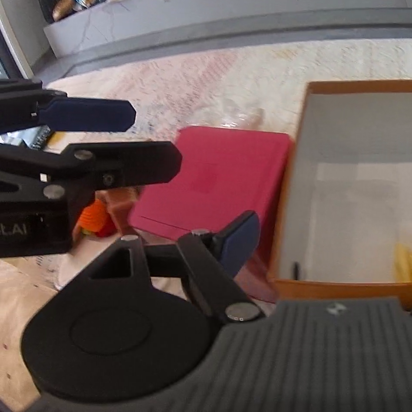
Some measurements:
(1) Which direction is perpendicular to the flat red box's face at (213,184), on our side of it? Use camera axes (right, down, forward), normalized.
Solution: [-0.38, -0.54, -0.75]
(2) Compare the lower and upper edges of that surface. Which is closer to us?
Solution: the lower edge
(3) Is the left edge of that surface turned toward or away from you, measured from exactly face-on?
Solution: away from me
